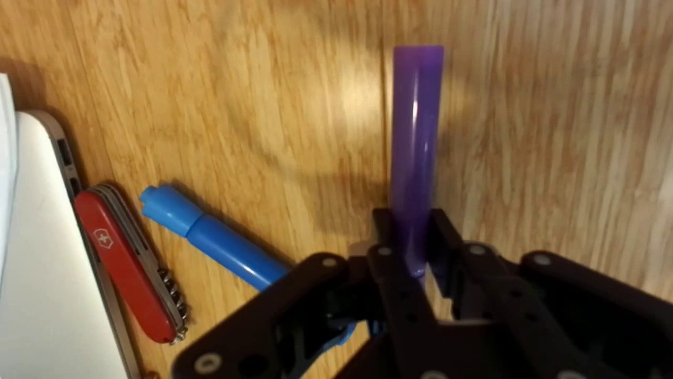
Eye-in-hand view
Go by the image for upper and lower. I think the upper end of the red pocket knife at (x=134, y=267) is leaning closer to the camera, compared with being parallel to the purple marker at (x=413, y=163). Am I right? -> No
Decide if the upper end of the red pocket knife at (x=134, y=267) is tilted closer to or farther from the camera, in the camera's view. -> Closer to the camera
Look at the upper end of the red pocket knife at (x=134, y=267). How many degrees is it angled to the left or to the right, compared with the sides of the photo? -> 30° to the left
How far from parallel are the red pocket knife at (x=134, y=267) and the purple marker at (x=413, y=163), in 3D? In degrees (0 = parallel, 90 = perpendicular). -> 21°
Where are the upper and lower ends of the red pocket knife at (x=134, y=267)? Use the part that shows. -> (x=89, y=188) and (x=177, y=343)
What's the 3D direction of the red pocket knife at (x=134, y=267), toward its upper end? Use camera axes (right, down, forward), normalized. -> x=-0.37, y=-0.90, z=-0.22
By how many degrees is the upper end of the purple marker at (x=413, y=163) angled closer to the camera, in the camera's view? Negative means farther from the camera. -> 20
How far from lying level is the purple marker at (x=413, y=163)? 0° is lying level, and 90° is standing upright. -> 5°
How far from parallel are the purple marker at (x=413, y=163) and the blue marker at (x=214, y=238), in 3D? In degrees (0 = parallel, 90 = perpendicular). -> 56°
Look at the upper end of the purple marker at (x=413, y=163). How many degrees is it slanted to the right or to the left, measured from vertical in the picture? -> 2° to the right
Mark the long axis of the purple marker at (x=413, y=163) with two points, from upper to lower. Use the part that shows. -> (x=418, y=45) and (x=408, y=276)
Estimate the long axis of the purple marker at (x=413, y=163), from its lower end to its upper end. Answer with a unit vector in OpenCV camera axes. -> x=-0.04, y=-0.93, z=-0.38
